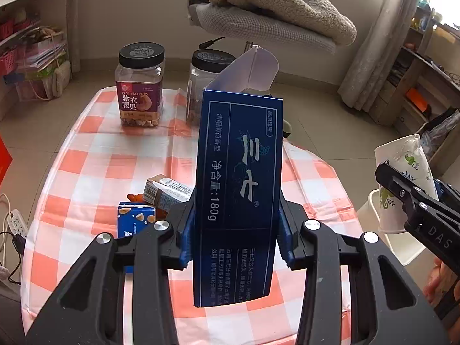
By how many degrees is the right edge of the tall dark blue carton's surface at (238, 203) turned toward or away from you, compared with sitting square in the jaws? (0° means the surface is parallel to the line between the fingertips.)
Away by 9 degrees
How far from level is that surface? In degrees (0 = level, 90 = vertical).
42 degrees
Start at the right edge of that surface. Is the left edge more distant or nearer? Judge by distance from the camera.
Nearer
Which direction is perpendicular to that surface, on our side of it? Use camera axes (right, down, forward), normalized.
[0.14, 0.07, -0.99]
